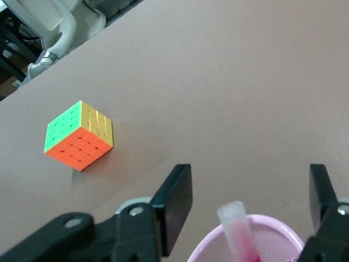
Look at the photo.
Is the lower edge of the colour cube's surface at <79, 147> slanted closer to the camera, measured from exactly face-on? No
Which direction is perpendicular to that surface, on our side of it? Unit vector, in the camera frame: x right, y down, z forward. x=0.22, y=0.66, z=-0.72
